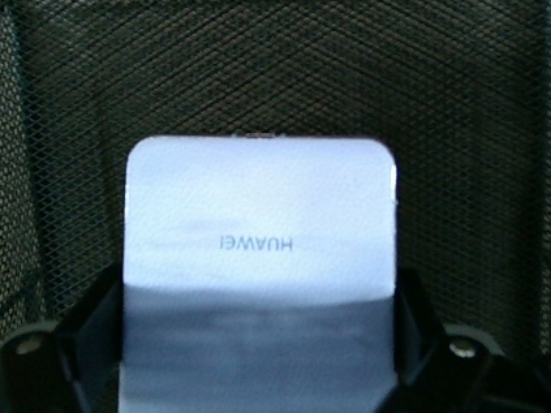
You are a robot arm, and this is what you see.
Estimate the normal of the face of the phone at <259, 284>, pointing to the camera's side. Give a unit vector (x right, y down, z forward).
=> (-0.09, 0.11, -0.99)
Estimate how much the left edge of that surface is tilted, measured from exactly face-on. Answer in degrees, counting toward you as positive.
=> -7
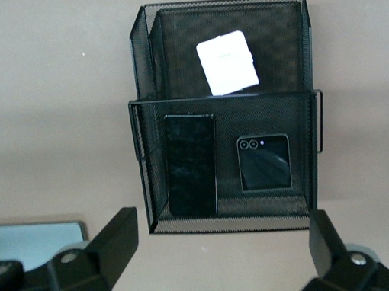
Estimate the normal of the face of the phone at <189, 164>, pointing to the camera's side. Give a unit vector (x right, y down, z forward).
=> (-0.20, 0.34, -0.92)
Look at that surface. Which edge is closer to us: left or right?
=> The right edge
